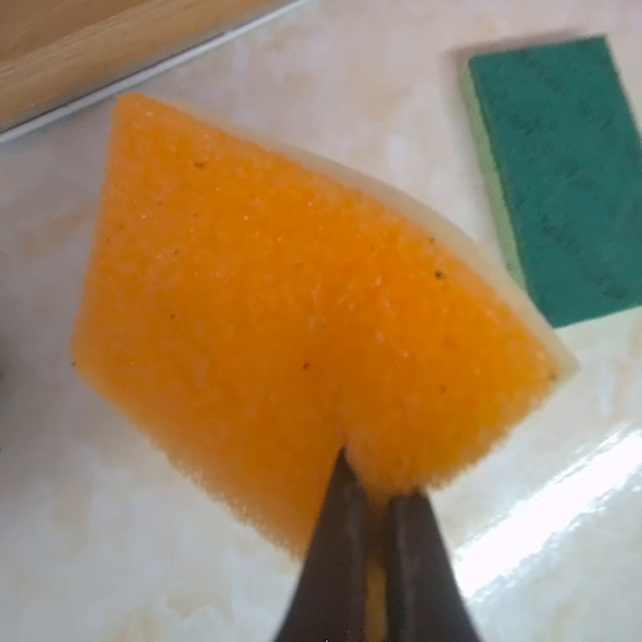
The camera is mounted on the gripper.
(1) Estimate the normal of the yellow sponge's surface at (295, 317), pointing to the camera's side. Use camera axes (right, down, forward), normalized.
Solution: x=-0.51, y=0.11, z=-0.85
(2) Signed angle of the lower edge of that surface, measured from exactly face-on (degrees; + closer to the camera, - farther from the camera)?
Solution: -7
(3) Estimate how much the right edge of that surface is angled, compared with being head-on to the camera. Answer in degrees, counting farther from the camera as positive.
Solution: -34
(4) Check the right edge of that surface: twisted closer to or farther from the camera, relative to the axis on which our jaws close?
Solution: closer to the camera
